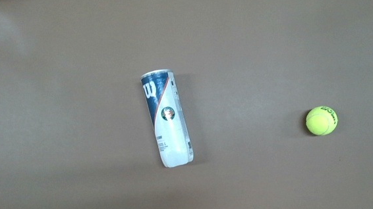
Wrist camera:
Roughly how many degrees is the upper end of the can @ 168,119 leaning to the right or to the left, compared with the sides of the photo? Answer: to the left by 13 degrees
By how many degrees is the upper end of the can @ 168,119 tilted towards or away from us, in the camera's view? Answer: away from us by 3 degrees
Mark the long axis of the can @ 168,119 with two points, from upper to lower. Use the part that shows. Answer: 157,70 and 178,165
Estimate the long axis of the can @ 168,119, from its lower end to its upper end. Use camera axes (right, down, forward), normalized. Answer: [-0.21, -0.97, 0.09]
